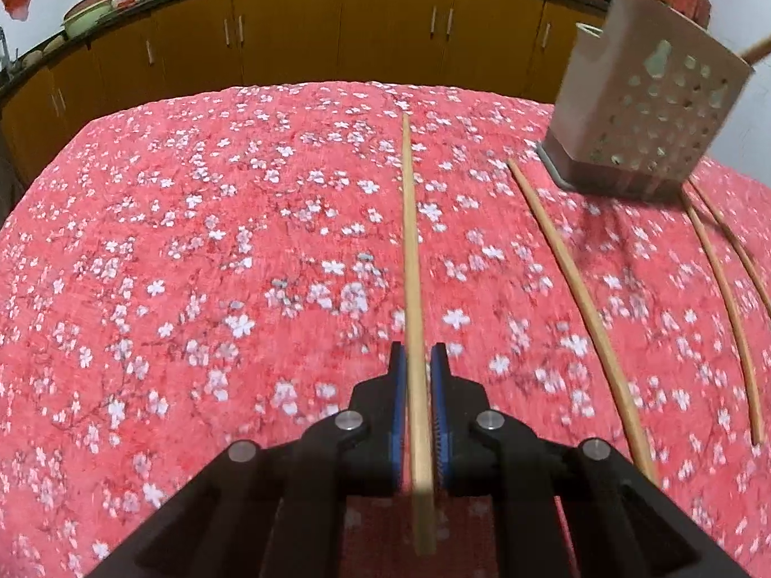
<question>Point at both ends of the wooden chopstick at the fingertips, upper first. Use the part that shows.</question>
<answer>(x=404, y=113) and (x=427, y=555)</answer>
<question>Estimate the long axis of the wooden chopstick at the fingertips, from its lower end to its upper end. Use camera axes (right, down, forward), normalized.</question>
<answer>x=0.01, y=-0.78, z=0.62</answer>
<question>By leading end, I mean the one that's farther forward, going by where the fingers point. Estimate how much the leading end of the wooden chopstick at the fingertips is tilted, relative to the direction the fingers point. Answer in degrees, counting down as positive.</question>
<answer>-33</answer>
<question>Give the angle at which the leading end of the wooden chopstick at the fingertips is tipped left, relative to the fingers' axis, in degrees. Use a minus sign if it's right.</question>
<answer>3</answer>
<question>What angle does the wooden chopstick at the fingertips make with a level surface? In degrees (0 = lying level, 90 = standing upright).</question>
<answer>3 degrees</answer>
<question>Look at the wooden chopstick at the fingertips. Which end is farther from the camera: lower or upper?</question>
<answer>Upper</answer>
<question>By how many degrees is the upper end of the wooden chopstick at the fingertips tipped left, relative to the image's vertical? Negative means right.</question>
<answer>3</answer>
